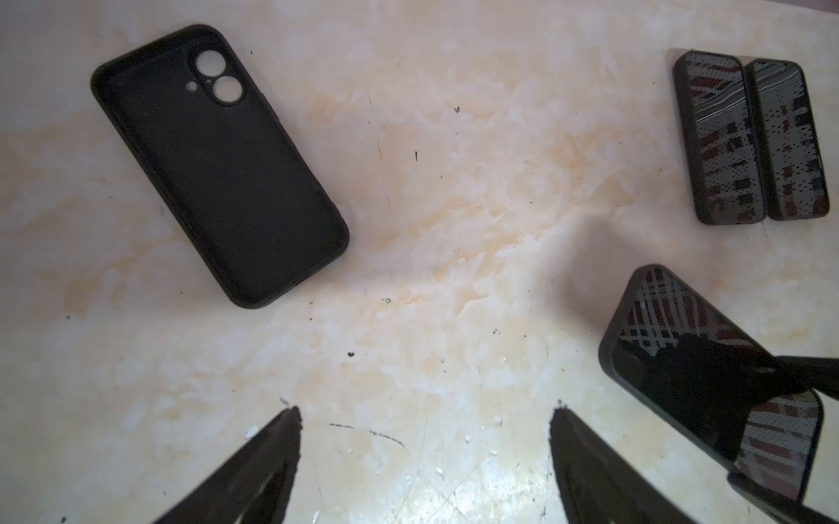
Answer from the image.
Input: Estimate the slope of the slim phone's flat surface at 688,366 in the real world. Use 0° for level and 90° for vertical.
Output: 4 deg
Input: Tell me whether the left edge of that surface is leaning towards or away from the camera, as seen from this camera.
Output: Towards
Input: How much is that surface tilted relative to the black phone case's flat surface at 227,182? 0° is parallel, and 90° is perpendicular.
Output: 4 deg
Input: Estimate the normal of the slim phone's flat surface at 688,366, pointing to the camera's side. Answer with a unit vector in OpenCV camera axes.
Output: (0.16, -0.16, -0.97)
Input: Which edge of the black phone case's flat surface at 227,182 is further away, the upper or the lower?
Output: Upper
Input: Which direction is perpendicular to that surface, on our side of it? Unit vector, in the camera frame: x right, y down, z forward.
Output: (0.21, -0.11, -0.97)
